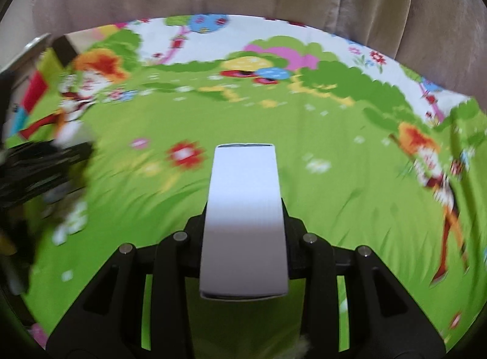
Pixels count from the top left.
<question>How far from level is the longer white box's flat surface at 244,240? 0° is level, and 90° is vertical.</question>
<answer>2°.</answer>
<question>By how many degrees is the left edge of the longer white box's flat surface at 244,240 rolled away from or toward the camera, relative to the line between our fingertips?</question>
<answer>1° toward the camera.</answer>
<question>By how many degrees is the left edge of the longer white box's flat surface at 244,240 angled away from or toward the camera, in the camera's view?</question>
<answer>1° toward the camera.</answer>
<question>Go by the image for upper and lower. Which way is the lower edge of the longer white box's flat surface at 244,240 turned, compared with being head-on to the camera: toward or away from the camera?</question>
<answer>Toward the camera.</answer>
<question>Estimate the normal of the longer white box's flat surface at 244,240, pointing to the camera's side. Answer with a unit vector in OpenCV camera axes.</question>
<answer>(0.01, -0.57, -0.82)</answer>
